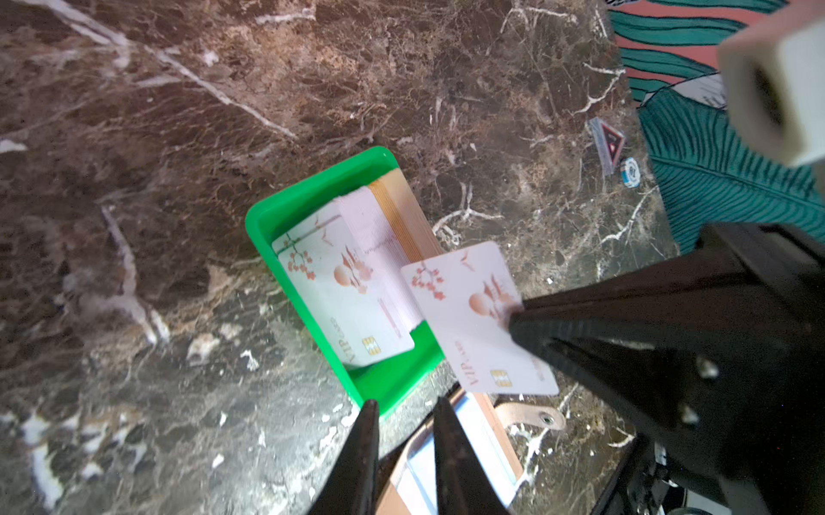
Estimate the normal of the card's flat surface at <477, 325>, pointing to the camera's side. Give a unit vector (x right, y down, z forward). (-0.39, 0.49, -0.78)
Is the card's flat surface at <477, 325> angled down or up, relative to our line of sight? down
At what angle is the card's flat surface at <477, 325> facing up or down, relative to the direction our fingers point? 4° down
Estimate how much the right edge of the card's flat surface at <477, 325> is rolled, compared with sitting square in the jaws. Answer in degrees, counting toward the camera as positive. 25
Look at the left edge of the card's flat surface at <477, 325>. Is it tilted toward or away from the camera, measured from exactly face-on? away
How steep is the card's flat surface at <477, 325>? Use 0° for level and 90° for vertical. 64°
